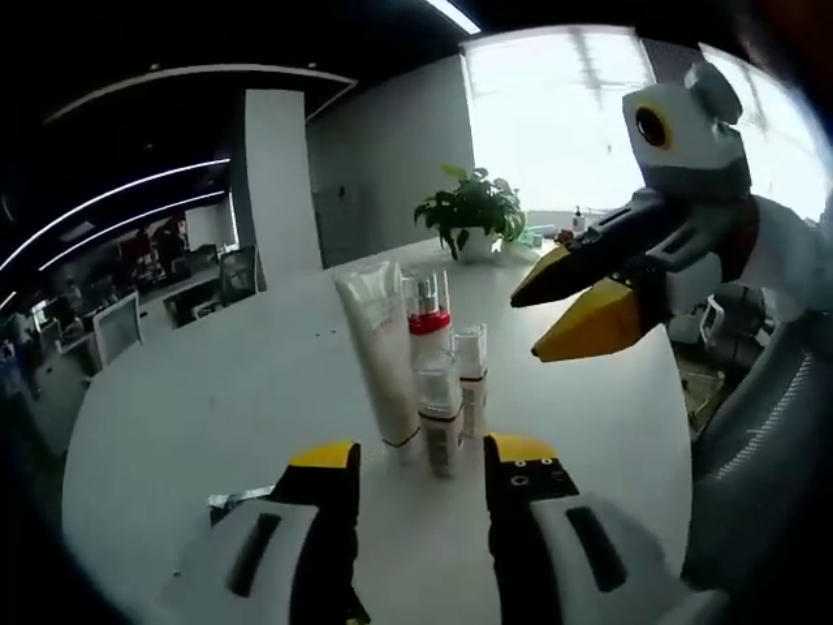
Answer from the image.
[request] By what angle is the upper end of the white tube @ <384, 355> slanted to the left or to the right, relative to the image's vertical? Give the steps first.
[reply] Ends: upper <369, 263>; lower <403, 445>
Result: Left by 11 degrees
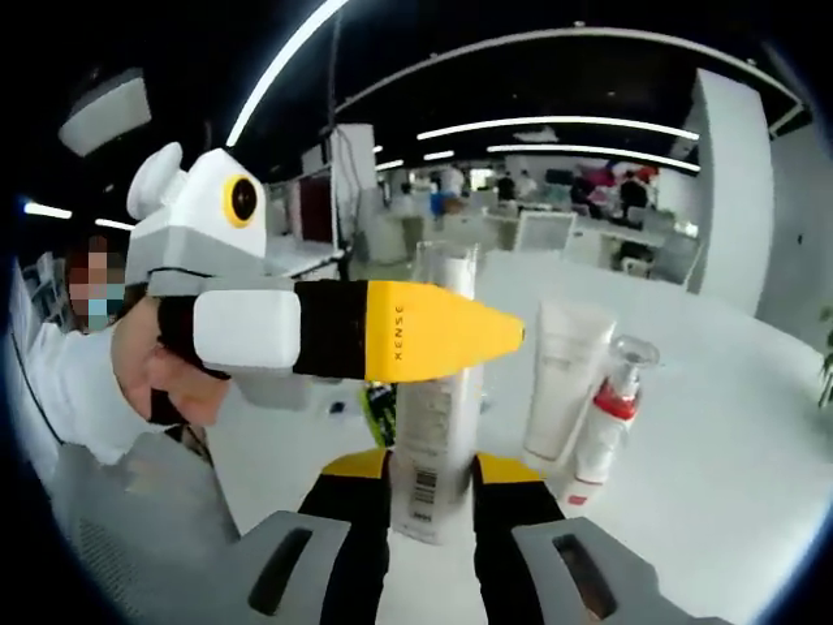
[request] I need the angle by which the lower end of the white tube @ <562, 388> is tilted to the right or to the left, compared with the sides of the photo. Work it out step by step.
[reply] Ends: lower <536, 469>; upper <579, 304>
Result: Left by 14 degrees
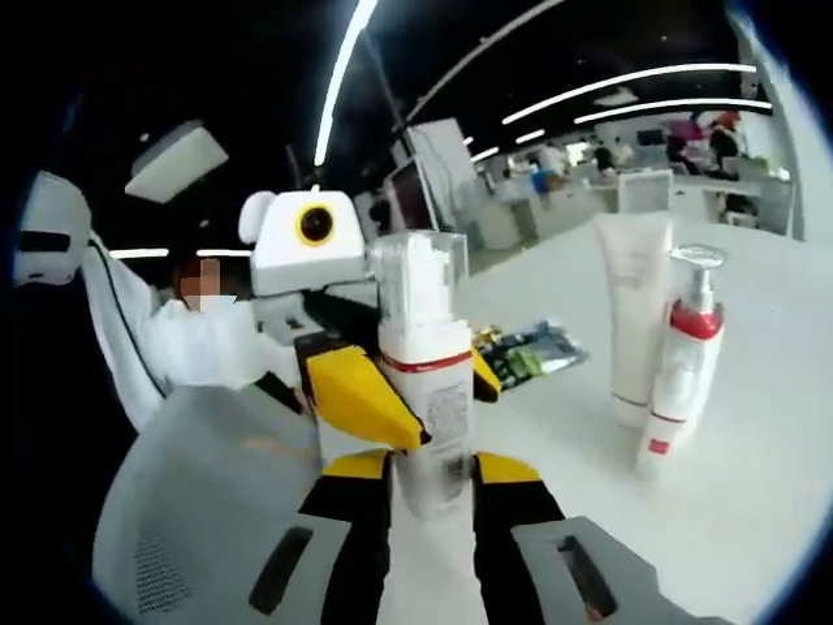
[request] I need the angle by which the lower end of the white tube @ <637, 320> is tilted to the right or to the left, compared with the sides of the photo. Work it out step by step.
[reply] Ends: lower <622, 425>; upper <632, 213>
Result: Left by 3 degrees
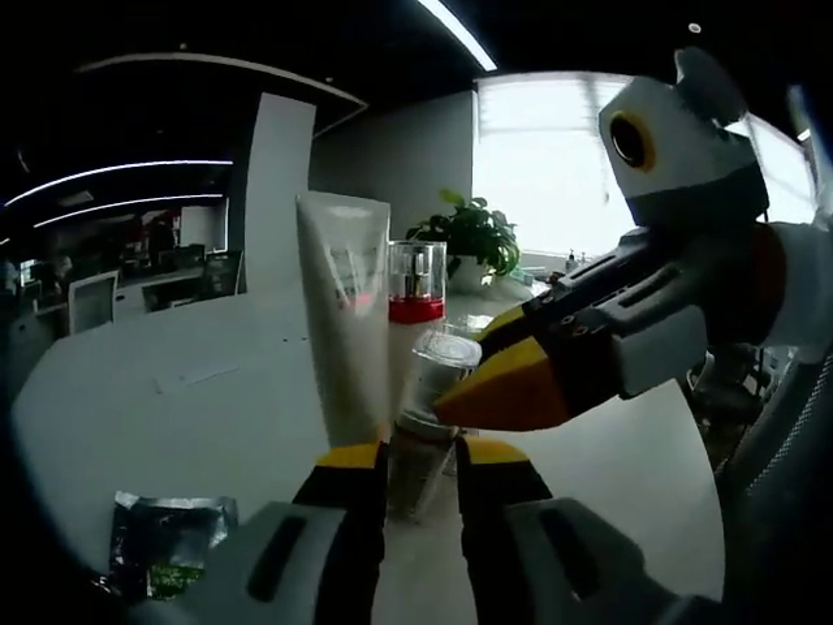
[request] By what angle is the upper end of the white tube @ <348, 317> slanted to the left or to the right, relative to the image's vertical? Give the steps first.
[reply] Ends: upper <343, 190>; lower <363, 442>
Result: Left by 5 degrees
